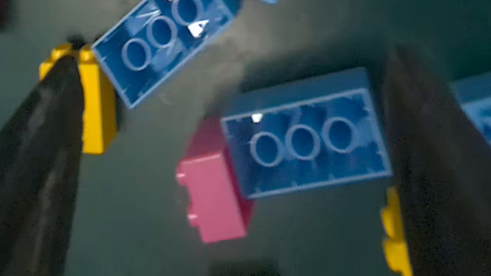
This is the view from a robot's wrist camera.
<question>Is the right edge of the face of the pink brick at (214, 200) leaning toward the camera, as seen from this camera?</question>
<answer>Yes.</answer>
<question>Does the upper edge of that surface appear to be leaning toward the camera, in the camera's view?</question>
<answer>Yes.</answer>
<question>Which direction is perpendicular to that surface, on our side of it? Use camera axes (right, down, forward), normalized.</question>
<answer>[-0.20, 0.50, -0.84]</answer>
